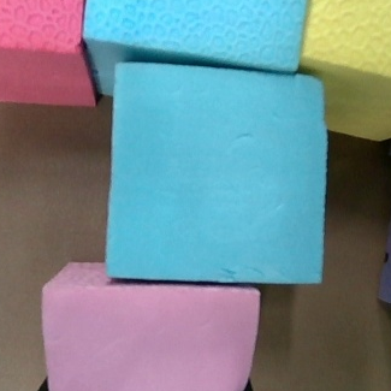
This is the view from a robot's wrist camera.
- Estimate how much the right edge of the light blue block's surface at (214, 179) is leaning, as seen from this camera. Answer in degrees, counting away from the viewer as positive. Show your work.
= Normal (right, down, forward): (0.12, -0.04, -0.99)
Result: 9
